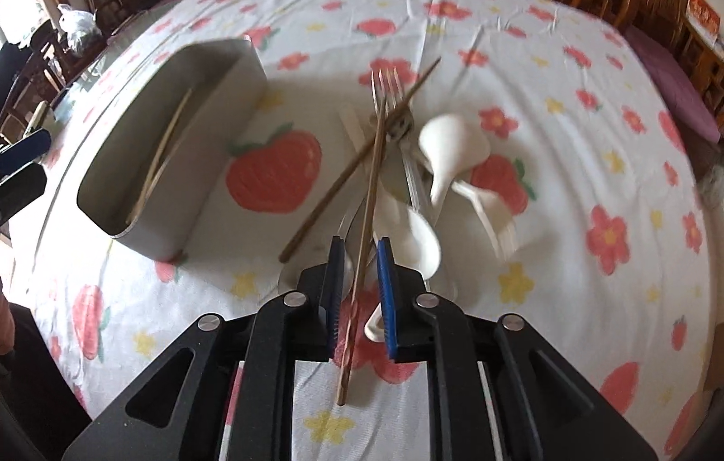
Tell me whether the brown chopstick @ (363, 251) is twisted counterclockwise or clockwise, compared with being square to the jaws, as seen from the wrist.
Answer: Clockwise
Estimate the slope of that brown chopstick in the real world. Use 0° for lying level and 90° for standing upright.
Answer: 4 degrees
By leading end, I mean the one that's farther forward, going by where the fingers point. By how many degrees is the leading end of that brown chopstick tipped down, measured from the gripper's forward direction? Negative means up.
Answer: -48
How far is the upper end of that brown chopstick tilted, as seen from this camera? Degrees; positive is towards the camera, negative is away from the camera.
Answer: -17
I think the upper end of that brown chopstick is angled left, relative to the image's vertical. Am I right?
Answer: No
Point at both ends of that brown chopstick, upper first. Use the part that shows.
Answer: (385, 93) and (338, 405)
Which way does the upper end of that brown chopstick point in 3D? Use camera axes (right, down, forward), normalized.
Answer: x=0.14, y=-0.95, z=0.28
